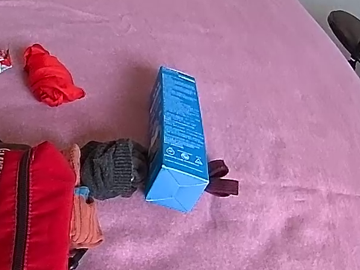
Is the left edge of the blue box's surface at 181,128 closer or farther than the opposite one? closer
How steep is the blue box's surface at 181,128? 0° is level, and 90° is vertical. 10 degrees
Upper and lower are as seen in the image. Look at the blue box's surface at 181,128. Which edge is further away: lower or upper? the upper edge
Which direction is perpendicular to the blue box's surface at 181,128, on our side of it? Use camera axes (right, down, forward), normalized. x=0.38, y=-0.73, z=-0.57
